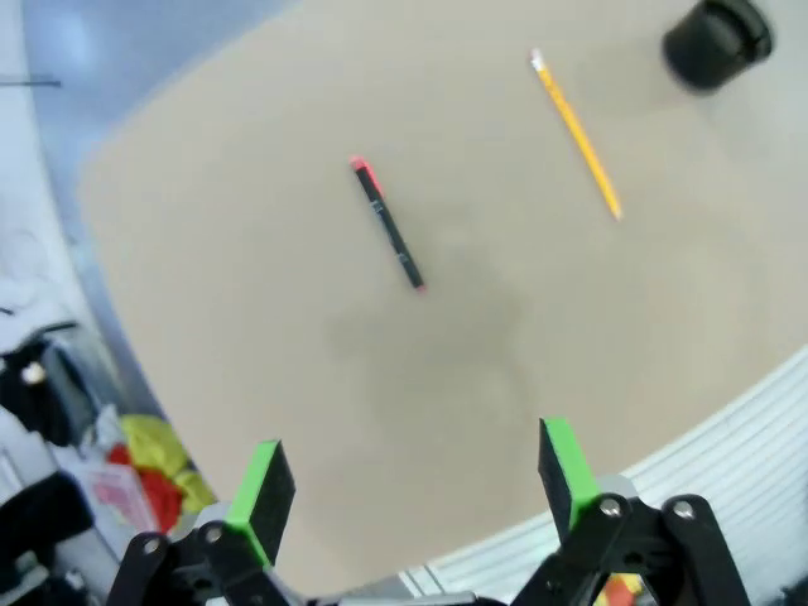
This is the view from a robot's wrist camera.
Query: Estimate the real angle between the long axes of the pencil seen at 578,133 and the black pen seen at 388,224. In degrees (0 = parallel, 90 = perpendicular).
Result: 1°
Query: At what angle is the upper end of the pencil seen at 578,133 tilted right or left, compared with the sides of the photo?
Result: 29° left
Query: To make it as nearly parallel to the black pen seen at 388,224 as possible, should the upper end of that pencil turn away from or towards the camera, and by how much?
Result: Turn it 1° away from the camera
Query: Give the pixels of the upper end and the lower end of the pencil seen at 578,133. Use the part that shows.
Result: 530,51 and 620,218
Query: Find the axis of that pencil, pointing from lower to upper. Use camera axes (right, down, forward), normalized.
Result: x=-0.44, y=-0.90, z=-0.02
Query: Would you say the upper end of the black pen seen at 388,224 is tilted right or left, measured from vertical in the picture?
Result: Left
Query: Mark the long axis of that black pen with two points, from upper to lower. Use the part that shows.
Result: 356,156 and 420,291
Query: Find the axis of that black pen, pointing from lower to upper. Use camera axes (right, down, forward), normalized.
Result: x=-0.43, y=-0.90, z=-0.02
